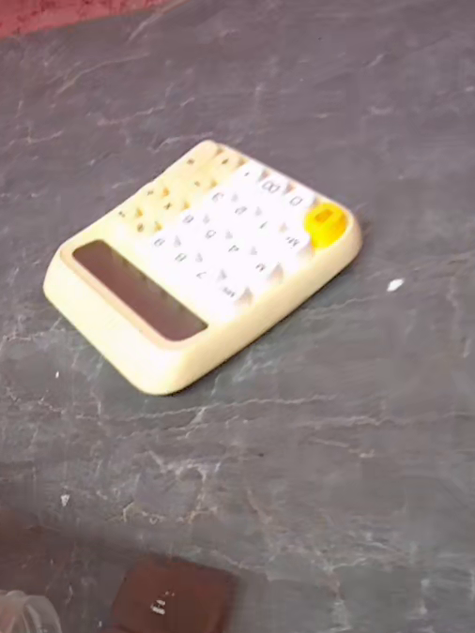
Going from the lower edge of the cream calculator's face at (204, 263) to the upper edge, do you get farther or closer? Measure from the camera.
farther
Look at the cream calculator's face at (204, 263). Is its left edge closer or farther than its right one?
farther
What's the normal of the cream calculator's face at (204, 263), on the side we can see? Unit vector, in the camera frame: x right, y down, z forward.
x=-0.16, y=-0.71, z=-0.68
